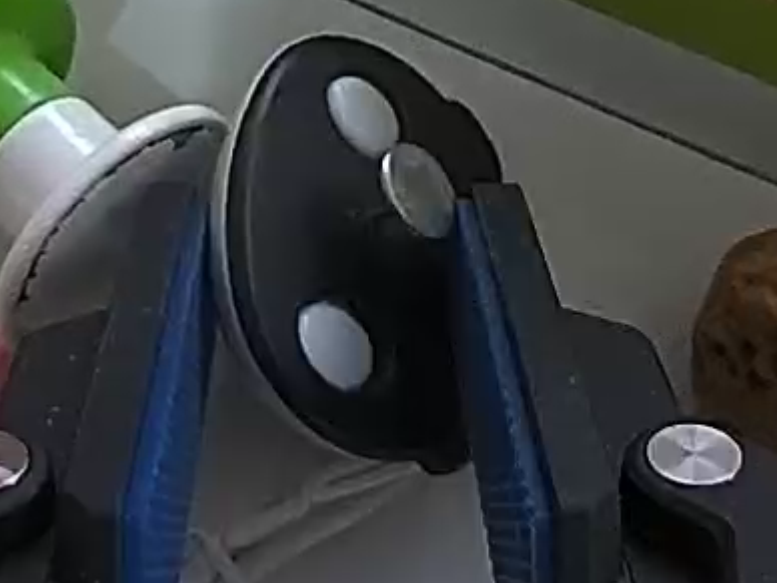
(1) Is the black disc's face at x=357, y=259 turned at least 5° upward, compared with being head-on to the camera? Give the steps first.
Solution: Normal (right, down, forward): [0.55, -0.21, -0.81]
Result: yep
